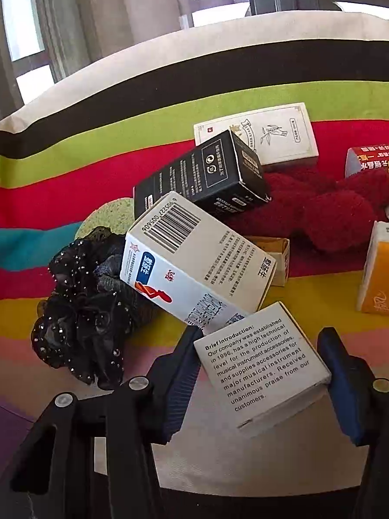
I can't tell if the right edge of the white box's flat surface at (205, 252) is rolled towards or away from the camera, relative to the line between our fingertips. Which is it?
Away from the camera
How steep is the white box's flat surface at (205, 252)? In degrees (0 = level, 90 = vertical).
37°
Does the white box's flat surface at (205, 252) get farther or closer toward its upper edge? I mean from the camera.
Farther
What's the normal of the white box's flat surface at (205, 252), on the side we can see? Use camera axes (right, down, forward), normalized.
[0.31, -0.51, -0.80]
